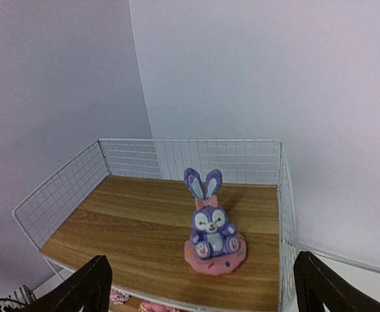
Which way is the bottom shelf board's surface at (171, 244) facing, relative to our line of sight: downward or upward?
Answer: upward
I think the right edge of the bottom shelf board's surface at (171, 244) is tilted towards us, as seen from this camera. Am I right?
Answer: yes
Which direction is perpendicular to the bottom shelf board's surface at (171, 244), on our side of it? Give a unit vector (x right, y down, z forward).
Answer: (-0.12, -0.87, -0.47)
